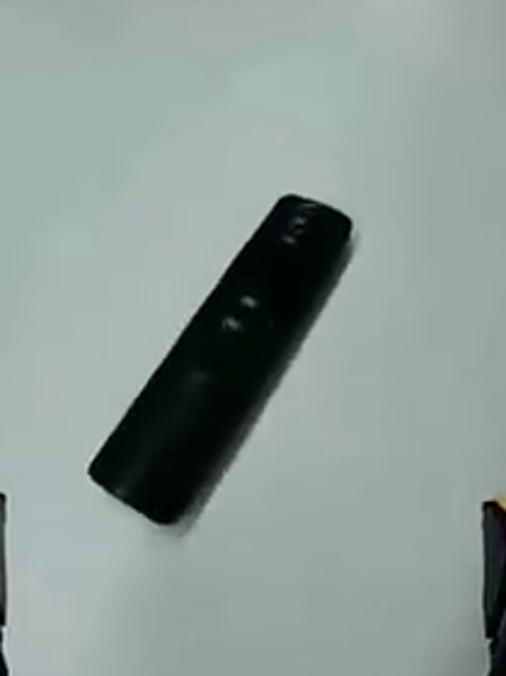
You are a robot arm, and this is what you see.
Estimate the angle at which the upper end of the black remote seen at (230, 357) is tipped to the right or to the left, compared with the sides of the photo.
right by 33°
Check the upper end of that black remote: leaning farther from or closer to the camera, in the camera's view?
farther
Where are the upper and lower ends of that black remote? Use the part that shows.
(326, 203) and (131, 508)
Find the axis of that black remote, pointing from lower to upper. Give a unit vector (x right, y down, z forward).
[0.49, -0.79, 0.35]
